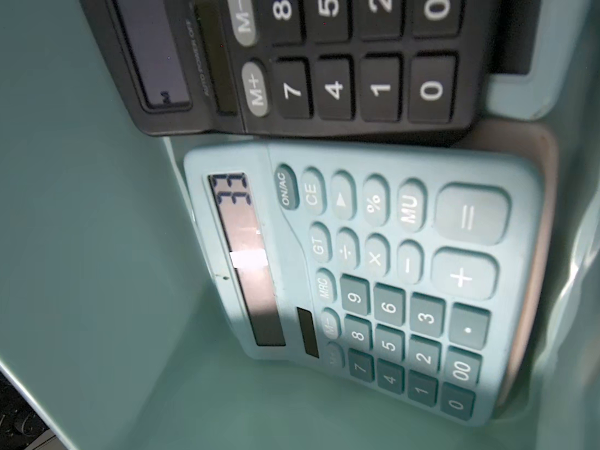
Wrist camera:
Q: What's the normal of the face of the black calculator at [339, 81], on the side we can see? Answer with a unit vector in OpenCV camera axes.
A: [-0.48, 0.43, -0.76]
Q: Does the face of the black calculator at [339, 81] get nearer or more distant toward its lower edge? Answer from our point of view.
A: More distant.
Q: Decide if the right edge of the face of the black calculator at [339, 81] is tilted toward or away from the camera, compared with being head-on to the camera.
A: Toward the camera.
